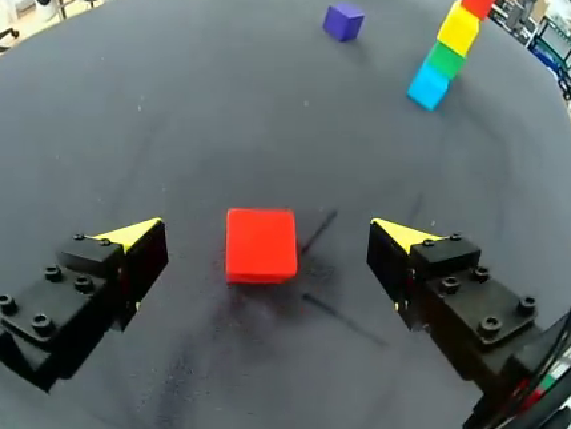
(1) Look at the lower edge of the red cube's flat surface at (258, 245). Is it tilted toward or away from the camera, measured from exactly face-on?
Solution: toward the camera
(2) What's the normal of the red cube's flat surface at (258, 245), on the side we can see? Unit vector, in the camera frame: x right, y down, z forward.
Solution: [0.20, -0.37, -0.91]
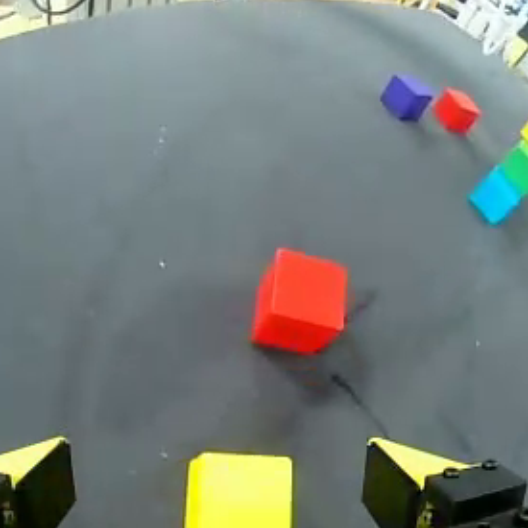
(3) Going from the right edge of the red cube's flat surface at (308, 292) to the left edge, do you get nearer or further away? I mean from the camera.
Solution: nearer
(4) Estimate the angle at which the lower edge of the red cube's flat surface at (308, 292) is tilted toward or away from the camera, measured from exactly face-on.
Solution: 29 degrees toward the camera
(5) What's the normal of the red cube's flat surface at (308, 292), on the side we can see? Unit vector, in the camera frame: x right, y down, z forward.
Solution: [0.28, -0.51, -0.81]
